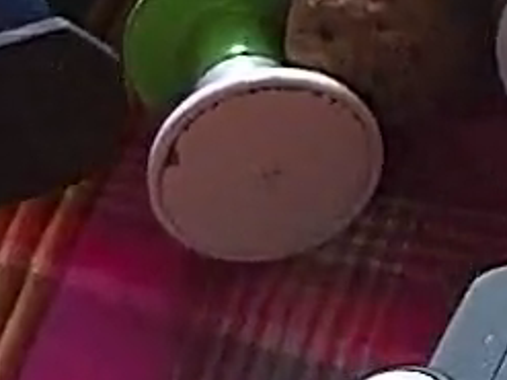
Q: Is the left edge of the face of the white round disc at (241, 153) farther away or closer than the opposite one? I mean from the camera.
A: closer
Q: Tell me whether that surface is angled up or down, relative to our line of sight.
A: down
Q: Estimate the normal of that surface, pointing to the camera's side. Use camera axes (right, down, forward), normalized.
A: (0.12, 0.69, -0.71)
